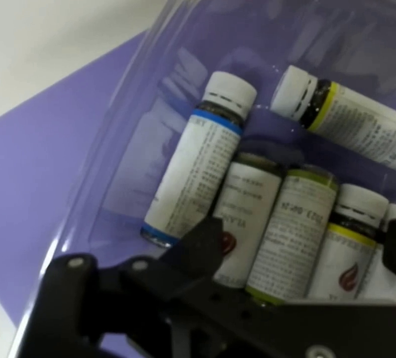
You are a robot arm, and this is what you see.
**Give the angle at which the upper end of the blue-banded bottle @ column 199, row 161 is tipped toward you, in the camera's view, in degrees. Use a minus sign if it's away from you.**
-5

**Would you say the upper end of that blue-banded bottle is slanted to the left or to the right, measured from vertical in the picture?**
right

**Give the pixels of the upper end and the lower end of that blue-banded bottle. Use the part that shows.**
column 240, row 77 and column 158, row 244

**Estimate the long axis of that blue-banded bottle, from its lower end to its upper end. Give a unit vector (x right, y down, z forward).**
(0.44, -0.90, 0.04)

